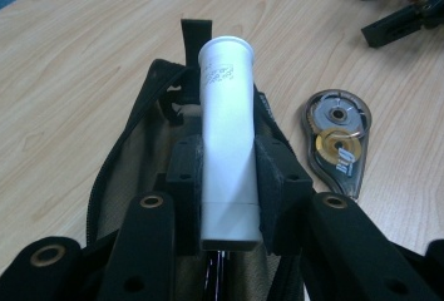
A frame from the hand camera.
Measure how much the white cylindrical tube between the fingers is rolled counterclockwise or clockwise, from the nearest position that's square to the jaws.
0°

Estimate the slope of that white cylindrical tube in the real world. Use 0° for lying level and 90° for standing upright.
5°

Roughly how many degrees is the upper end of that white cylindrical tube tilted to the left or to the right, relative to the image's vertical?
left by 3°

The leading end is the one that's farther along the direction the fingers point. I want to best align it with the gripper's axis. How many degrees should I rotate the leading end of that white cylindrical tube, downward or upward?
turn it down by 47°

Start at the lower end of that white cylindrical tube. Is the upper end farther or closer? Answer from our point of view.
farther

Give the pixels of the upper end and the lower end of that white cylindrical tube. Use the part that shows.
column 222, row 36 and column 233, row 250

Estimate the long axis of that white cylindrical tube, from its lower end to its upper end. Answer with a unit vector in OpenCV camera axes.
(-0.04, -0.91, 0.42)

